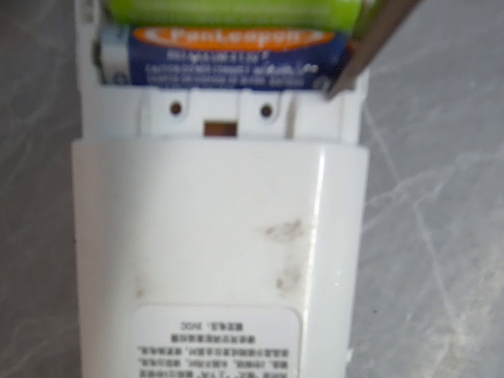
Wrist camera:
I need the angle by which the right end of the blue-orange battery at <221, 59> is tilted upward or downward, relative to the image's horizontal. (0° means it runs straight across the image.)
downward by 2 degrees
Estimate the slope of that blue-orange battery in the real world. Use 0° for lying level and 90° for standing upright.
7 degrees
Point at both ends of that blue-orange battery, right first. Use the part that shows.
<344, 64> and <99, 55>
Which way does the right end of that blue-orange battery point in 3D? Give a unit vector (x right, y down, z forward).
[1.00, 0.06, 0.08]
